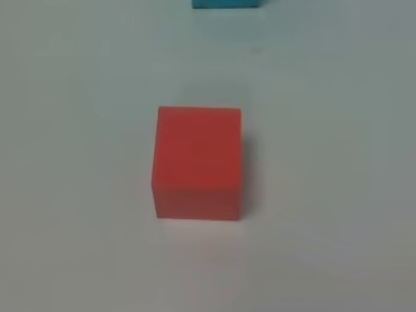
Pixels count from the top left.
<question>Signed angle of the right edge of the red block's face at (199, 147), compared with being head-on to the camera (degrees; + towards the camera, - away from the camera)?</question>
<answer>3</answer>
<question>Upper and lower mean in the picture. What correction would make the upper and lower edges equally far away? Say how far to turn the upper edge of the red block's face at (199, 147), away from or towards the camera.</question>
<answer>turn it towards the camera by 24 deg</answer>
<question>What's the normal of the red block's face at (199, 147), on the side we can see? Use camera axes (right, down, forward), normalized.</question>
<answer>x=-0.04, y=-0.40, z=-0.91</answer>
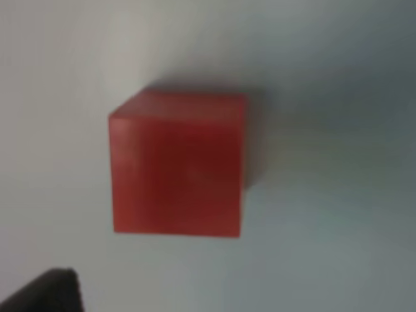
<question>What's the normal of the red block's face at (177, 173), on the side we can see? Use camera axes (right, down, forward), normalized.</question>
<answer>x=-0.11, y=0.24, z=-0.96</answer>
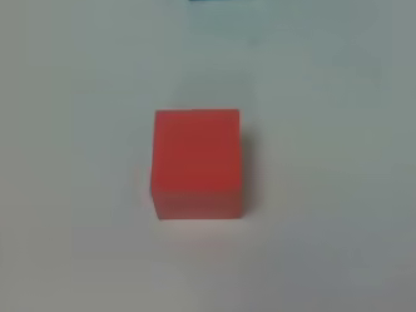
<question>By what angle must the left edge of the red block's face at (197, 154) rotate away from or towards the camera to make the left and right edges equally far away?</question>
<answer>turn it towards the camera by 5 deg</answer>
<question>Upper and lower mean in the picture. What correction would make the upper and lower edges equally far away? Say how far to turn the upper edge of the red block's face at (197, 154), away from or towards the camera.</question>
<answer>turn it towards the camera by 18 deg</answer>
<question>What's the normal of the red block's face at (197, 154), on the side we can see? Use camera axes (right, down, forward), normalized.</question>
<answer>x=-0.07, y=-0.31, z=-0.95</answer>
